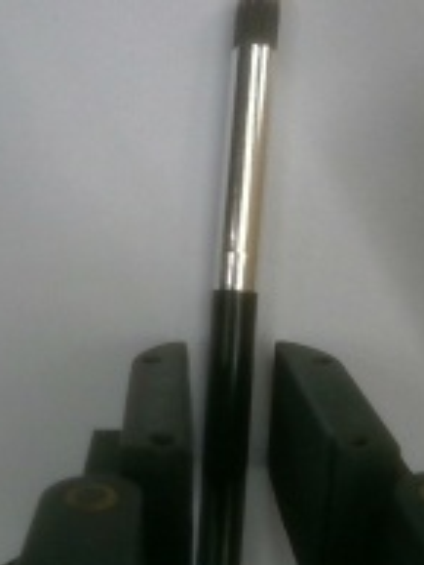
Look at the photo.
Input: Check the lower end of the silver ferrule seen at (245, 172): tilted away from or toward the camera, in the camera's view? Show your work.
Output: Ends: lower (237, 290); upper (253, 42)
Axis, upper to lower (right, down, forward): [-0.06, 0.99, -0.11]
Result: Toward
